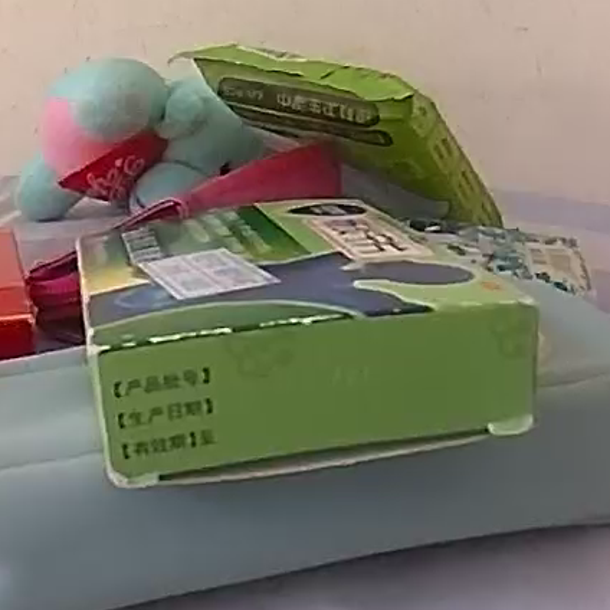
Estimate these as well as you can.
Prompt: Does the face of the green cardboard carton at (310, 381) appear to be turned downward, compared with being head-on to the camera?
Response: Yes.

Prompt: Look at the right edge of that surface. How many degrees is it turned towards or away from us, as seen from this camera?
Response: 13° away.

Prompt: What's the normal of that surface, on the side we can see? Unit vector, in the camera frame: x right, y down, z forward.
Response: [0.22, 0.19, -0.96]

